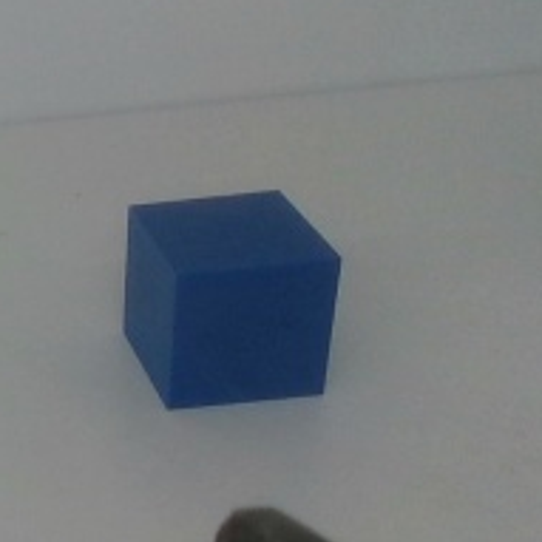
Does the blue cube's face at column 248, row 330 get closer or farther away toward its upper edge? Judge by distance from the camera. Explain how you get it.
Normal (right, down, forward): (0.35, 0.53, -0.77)
Result: Closer
